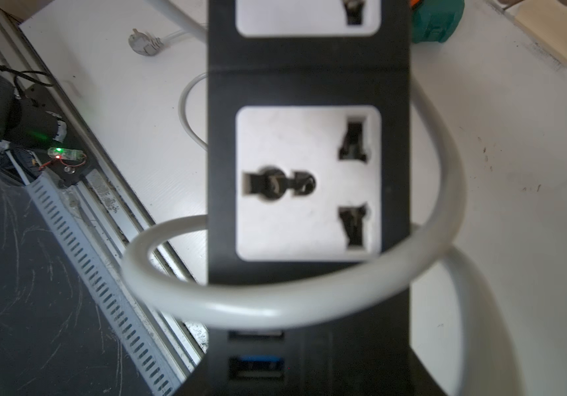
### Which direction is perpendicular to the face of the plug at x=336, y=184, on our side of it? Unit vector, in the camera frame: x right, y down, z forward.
(-0.10, -0.01, -0.99)

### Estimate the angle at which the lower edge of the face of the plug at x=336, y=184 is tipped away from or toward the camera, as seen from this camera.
toward by 4°

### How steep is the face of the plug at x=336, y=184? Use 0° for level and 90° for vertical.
8°

